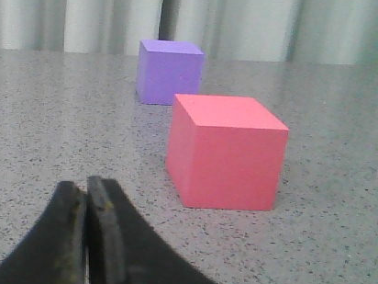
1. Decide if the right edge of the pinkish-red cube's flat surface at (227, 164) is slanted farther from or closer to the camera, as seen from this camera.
farther
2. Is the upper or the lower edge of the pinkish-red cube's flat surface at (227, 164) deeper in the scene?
lower
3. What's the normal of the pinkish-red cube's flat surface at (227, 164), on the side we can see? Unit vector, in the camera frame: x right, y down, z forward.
(0.22, 0.43, -0.88)
